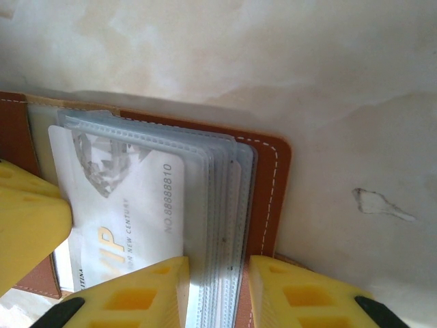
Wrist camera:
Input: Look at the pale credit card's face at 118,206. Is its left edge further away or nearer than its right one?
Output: Further away
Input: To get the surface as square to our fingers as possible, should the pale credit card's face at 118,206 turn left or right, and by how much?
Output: Turn it 21° right
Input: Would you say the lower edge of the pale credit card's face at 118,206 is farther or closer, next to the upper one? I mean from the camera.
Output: Farther
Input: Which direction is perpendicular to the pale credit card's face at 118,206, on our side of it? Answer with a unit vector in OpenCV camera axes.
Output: x=-0.36, y=0.35, z=-0.87
